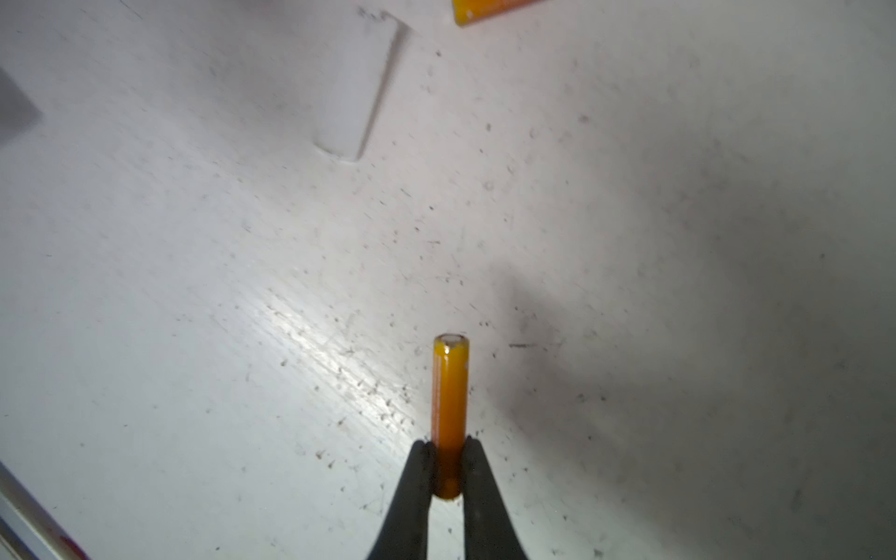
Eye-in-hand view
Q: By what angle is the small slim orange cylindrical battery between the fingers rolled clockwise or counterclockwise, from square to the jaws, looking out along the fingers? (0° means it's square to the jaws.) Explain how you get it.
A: Ends: upper (451, 334); lower (447, 499)
Axis, lower to upper (right, down, forward): x=0.03, y=-1.00, z=-0.02
Fingers: x=-0.01, y=-0.46, z=0.89
Result: clockwise by 2 degrees
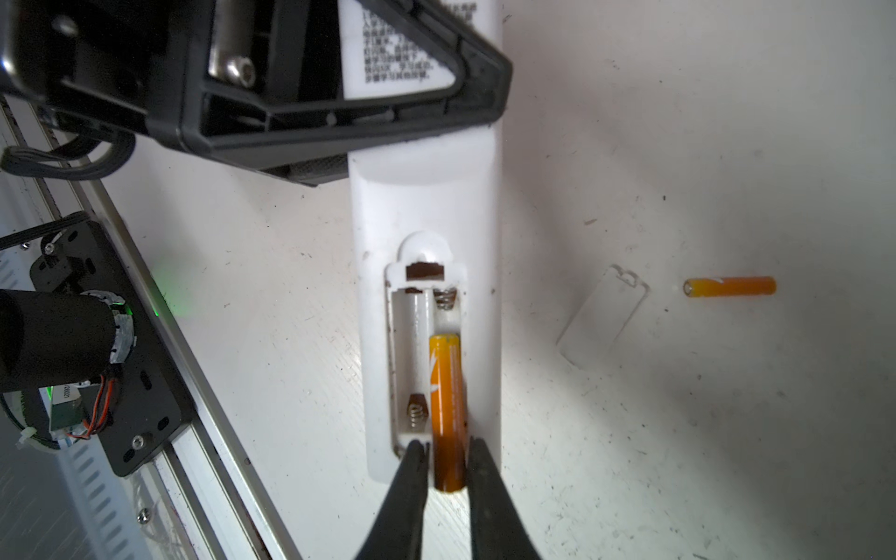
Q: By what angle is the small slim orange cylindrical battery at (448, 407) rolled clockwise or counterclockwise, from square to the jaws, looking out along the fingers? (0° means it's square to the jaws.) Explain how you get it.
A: Ends: upper (443, 334); lower (453, 491)
Axis, lower to upper (right, down, forward): x=-0.07, y=-0.99, z=0.13
Fingers: x=-0.01, y=-0.46, z=0.89
Result: counterclockwise by 4 degrees
